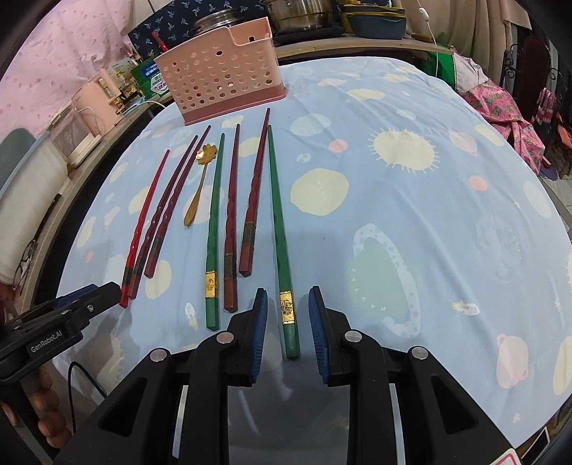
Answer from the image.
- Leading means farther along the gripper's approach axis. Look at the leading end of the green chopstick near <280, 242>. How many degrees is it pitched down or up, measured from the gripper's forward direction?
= up by 41 degrees
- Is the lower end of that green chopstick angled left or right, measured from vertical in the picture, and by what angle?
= right by 6 degrees
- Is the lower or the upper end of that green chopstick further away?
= upper
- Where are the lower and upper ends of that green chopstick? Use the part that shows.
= <293, 360> and <269, 124>
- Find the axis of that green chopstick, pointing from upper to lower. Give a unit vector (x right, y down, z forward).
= (0.10, 0.80, -0.59)
